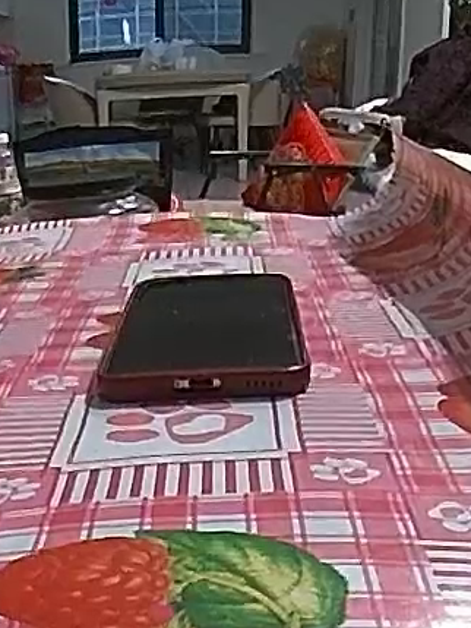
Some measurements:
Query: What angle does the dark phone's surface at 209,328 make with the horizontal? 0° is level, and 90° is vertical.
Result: 2°
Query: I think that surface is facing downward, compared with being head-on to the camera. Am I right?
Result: no
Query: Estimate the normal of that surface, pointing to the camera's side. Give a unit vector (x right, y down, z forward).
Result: [-0.01, -0.96, -0.27]
